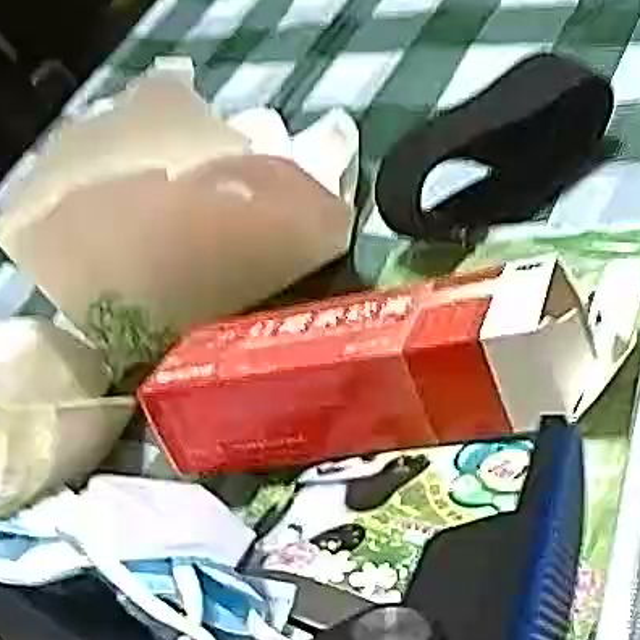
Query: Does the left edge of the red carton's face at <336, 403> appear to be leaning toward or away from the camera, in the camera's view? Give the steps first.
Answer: Normal (right, down, forward): (-0.37, 0.44, -0.82)
Result: away
